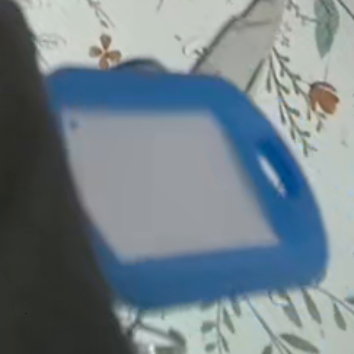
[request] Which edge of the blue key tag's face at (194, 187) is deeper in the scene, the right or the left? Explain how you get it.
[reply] Normal (right, down, forward): (0.50, -0.48, -0.72)
Result: The right edge.
